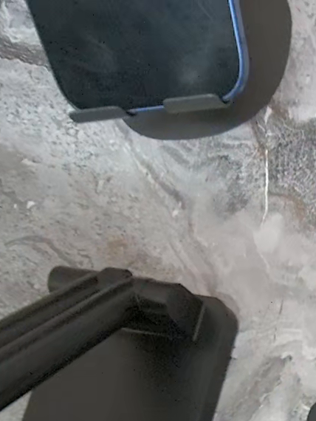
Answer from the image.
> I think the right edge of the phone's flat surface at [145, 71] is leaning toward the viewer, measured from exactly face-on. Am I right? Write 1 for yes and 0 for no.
1
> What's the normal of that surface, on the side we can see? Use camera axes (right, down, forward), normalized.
x=-0.43, y=0.25, z=-0.87
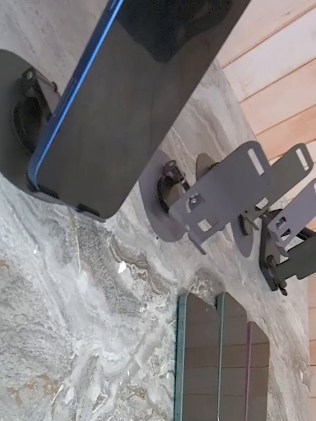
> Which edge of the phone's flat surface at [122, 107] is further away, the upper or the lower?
Lower.
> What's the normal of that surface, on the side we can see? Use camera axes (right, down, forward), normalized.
x=0.59, y=0.55, z=-0.59
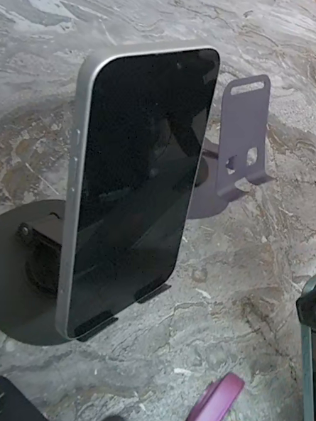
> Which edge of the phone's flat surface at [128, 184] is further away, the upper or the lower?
Lower.
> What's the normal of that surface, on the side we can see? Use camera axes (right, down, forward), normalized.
x=0.67, y=0.51, z=-0.54
